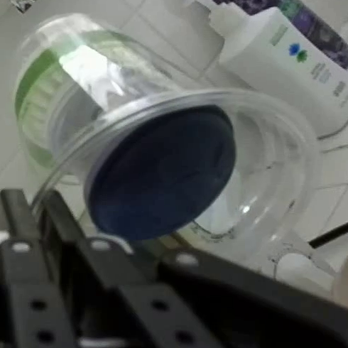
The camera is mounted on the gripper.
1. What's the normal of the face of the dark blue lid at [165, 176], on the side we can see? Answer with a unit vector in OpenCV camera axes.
(0.49, 0.49, -0.72)
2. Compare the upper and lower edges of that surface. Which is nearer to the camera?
Upper.
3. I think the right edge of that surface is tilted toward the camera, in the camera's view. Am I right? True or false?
False.
